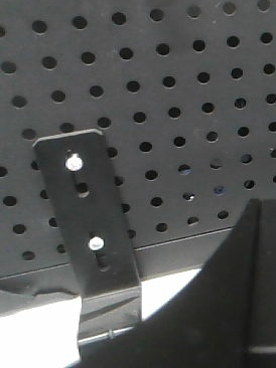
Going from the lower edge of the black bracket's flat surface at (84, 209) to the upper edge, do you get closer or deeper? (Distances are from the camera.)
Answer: closer
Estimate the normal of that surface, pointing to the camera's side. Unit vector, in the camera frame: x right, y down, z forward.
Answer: x=-0.06, y=0.48, z=-0.88
